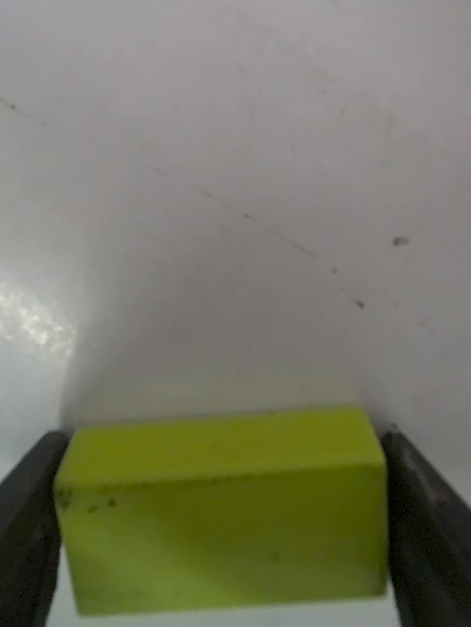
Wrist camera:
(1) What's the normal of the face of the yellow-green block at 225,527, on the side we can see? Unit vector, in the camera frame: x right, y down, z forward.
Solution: (0.03, 0.39, -0.92)
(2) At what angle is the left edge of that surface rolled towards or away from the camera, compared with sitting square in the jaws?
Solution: 0 degrees.
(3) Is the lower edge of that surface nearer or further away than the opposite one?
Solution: Further away.
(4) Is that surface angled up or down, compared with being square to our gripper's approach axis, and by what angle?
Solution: Up by 17 degrees.
